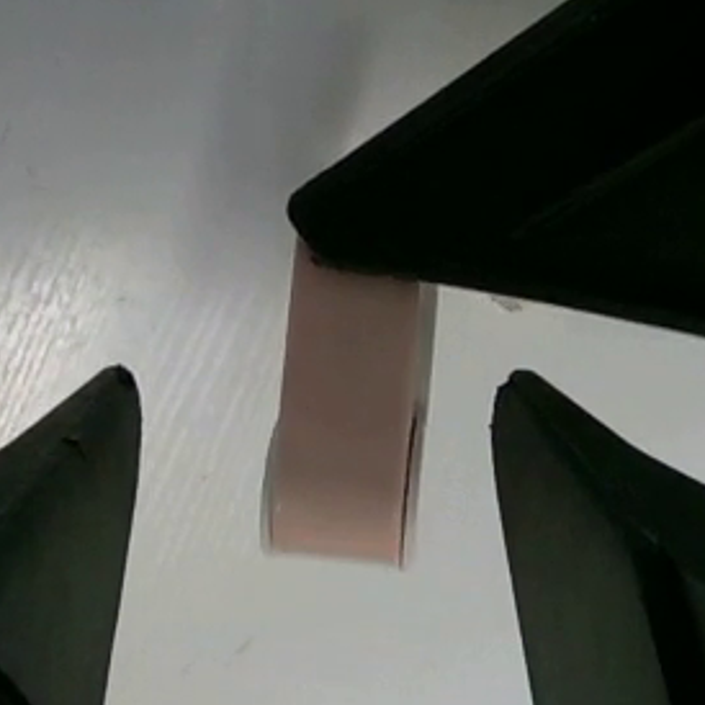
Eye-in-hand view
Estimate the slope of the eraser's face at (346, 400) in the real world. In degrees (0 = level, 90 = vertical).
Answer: 26 degrees.
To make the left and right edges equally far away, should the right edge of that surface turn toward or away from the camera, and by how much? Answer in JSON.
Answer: {"turn": "toward", "degrees": 2}
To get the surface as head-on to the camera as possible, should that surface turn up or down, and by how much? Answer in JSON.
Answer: {"turn": "up", "degrees": 3}
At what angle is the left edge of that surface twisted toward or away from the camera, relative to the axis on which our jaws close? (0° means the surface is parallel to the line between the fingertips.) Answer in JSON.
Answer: {"direction": "toward", "degrees": 1}
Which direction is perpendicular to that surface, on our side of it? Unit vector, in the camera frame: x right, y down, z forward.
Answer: (0.03, 0.00, -1.00)
